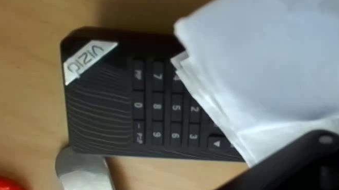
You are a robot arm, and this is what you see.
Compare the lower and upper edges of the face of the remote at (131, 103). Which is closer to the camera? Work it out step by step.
Normal (right, down, forward): [-0.16, 0.38, -0.91]
Result: Upper
